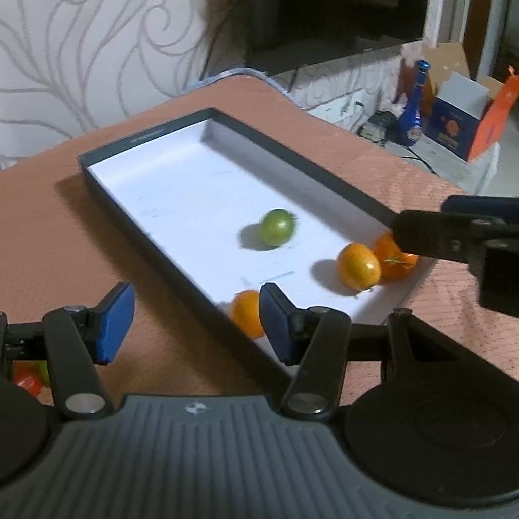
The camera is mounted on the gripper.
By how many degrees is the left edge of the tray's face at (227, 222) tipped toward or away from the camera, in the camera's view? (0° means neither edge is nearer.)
2 degrees toward
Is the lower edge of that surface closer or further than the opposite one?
Closer
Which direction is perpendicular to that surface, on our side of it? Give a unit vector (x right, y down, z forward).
(0.08, -0.67, -0.74)
